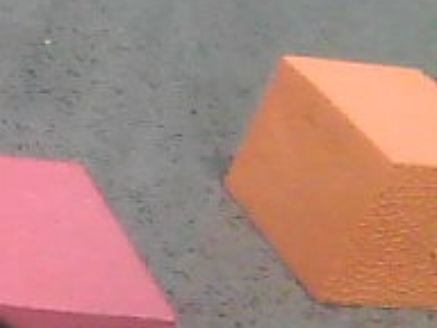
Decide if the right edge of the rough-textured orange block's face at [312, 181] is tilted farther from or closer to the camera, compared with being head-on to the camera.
Closer.

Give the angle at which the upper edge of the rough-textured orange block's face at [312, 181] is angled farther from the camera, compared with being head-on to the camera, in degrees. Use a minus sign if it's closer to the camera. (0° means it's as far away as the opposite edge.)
2

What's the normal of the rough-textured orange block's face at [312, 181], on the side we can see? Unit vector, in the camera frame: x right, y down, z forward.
[-0.82, -0.03, -0.57]

